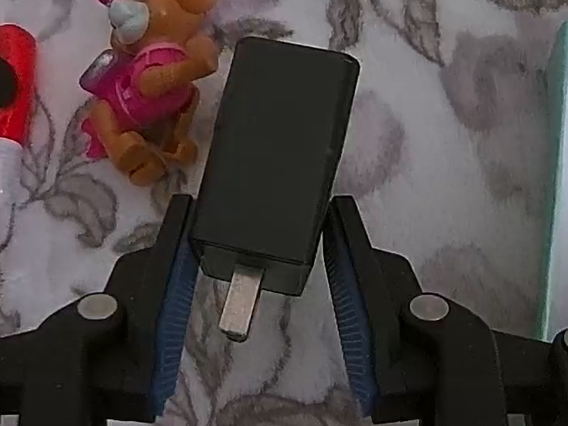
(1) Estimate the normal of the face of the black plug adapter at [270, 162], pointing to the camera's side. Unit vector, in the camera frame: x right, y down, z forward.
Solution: x=-0.07, y=-0.25, z=-0.97
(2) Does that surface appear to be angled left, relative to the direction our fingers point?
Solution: yep
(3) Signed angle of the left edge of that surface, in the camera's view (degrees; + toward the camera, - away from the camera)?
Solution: -6
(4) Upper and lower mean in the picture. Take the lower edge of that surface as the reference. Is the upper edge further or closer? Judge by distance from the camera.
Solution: further
